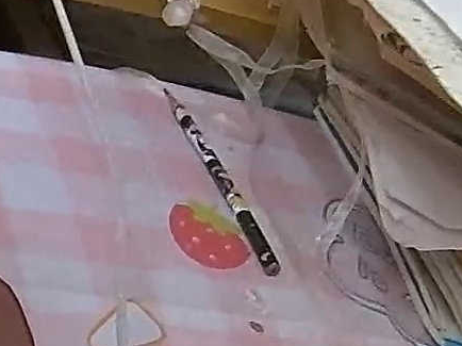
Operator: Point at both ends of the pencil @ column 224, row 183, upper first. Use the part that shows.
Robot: column 166, row 93 and column 276, row 276
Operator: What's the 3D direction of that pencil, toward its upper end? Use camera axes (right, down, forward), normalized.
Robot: (-0.41, -0.62, 0.67)
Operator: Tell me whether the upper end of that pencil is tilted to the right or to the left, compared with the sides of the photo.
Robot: left
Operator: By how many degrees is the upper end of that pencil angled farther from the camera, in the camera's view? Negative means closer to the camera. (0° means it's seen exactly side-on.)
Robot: 42
